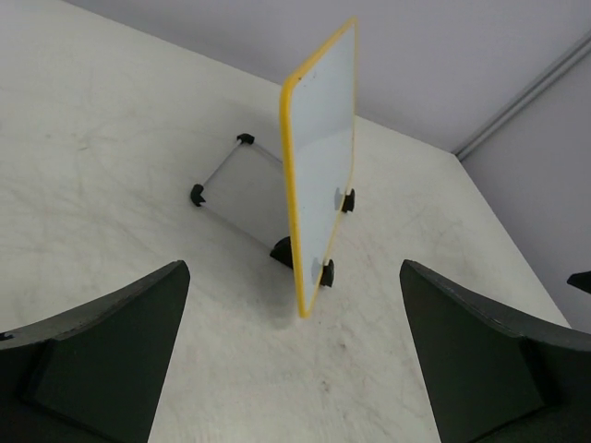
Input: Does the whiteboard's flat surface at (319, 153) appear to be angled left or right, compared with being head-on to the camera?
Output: right
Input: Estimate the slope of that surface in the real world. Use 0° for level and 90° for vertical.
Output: 53°
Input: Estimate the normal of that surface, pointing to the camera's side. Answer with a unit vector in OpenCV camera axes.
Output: [0.96, 0.10, -0.26]
